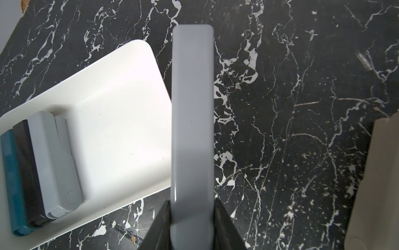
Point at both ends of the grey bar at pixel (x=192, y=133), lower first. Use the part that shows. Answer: (x=191, y=249) and (x=193, y=24)
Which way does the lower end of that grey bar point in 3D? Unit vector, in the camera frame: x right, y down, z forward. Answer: (0.00, 0.99, -0.11)
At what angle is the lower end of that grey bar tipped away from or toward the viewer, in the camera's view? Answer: 5° toward the viewer
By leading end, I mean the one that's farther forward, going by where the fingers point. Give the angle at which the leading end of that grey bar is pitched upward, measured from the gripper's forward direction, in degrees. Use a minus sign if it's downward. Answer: 57
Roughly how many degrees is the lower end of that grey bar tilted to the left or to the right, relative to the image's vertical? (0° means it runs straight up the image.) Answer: 1° to the left
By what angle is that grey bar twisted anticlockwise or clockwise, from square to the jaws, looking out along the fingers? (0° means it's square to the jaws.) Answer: 0°
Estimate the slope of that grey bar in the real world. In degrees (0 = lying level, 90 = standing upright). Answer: 6°
